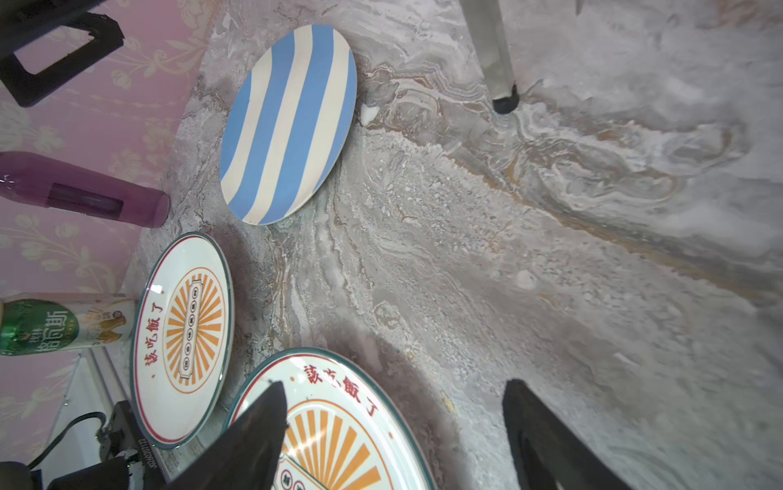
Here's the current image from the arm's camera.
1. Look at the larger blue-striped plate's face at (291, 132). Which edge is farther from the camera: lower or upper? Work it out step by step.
Normal (right, down, forward): [-0.49, -0.17, -0.86]
Result: upper
